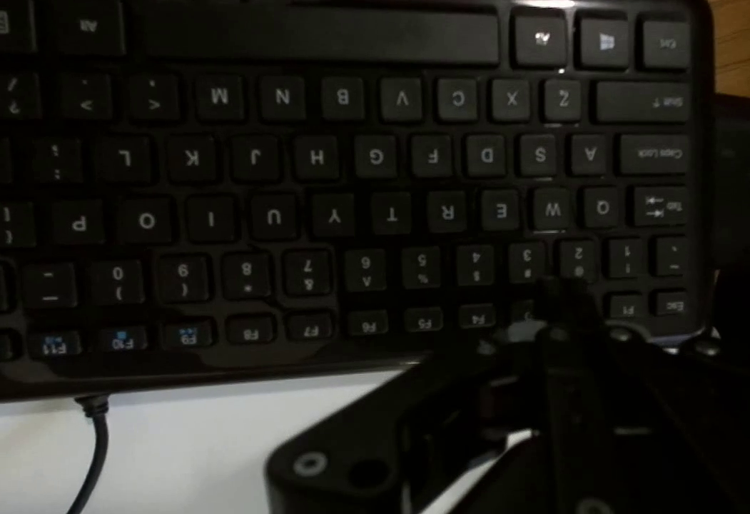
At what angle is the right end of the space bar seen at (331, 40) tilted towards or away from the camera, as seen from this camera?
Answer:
towards the camera by 3°
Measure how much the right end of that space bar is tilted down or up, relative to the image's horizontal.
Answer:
down by 1°
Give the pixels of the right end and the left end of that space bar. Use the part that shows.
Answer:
(499, 43) and (138, 38)
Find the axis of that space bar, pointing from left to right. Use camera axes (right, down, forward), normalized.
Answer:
(1.00, -0.06, 0.00)
